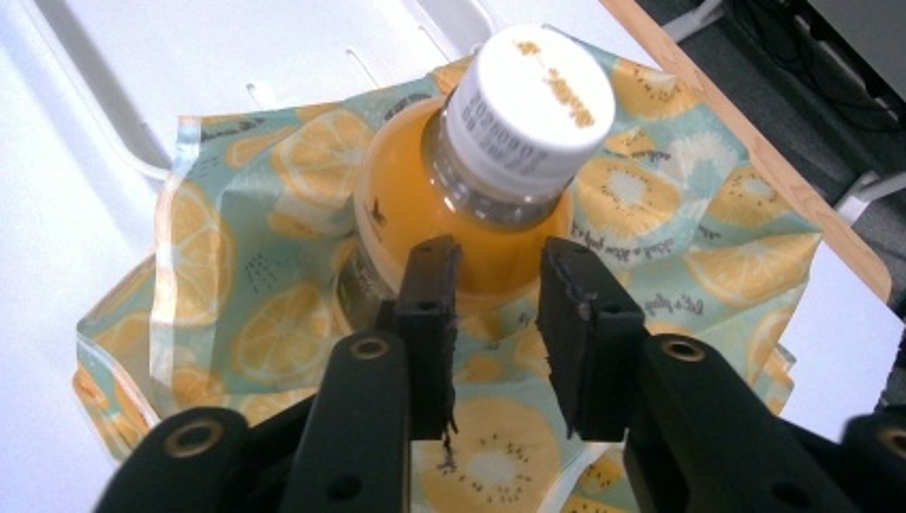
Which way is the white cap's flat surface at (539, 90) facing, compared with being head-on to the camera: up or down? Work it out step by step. Normal (right, down, forward): x=0.23, y=-0.33, z=-0.92
Result: Up.
